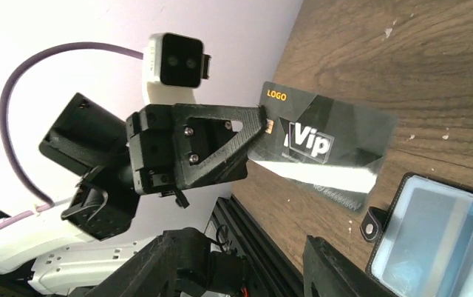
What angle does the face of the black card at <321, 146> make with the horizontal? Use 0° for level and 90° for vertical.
31 degrees

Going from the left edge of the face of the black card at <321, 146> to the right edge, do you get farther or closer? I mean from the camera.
closer

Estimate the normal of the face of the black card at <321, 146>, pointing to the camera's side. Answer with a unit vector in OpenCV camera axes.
x=-0.75, y=0.04, z=-0.66

